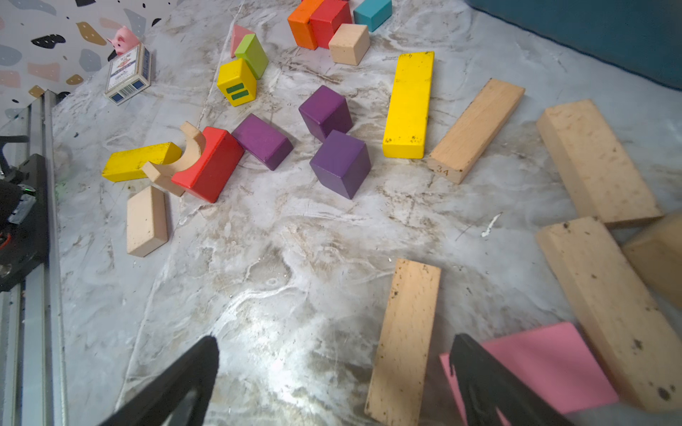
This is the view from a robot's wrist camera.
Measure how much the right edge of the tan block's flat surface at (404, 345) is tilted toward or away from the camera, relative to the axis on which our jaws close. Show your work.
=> Normal (right, down, forward): x=-0.29, y=-0.42, z=-0.86
Line between the fingertips: x=1.00, y=0.01, z=0.01
Result: toward the camera by 18°
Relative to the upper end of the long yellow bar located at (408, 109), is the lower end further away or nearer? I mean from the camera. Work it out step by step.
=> Ends: lower (404, 158); upper (413, 52)
Axis, upper to lower (right, down, forward): x=-0.17, y=0.91, z=-0.37
Result: nearer
